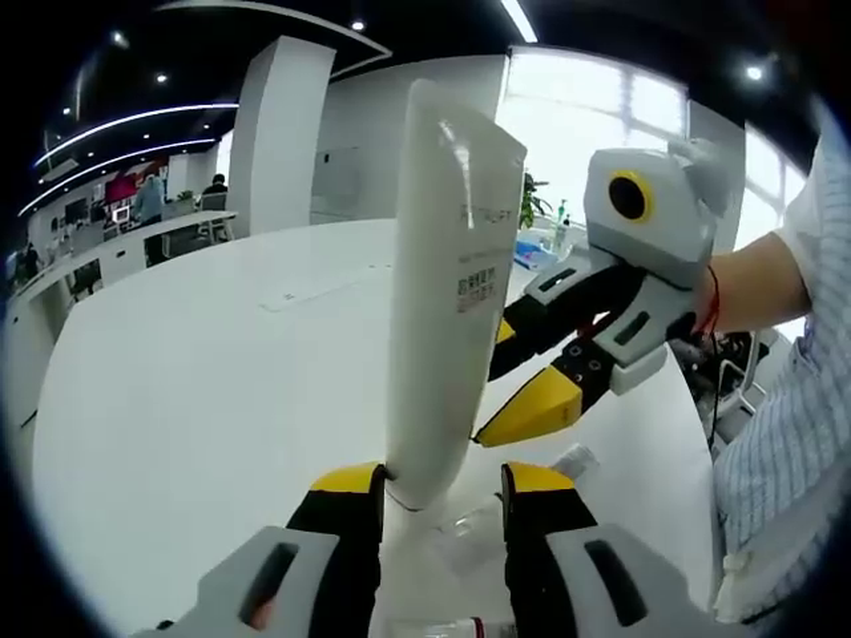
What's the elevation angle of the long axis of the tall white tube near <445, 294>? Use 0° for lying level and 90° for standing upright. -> 84°
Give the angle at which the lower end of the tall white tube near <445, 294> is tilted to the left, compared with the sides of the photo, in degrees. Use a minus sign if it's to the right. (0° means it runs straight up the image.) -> 7
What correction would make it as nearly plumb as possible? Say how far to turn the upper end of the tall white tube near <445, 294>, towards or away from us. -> Turn it towards us by 6°
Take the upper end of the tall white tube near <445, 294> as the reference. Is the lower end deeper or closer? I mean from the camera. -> Deeper
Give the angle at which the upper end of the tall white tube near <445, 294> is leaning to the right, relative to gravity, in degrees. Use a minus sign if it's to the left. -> -2
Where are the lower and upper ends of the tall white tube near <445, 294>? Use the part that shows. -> <418, 509> and <471, 83>
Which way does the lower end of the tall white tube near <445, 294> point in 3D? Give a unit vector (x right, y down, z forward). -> (-0.09, 0.93, 0.35)
